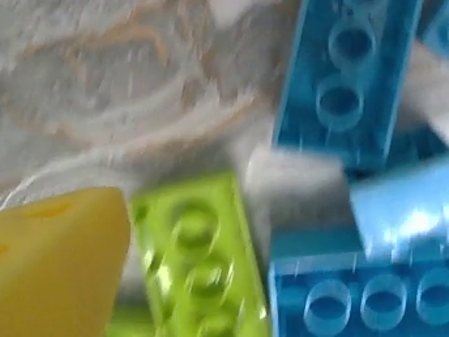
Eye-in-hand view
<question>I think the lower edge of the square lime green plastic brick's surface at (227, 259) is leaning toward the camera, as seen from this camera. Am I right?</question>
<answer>no</answer>
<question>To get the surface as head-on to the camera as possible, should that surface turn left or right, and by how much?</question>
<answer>turn it 7 degrees right</answer>
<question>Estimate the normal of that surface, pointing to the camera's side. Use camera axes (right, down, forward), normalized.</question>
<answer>[-0.12, 0.34, -0.93]</answer>
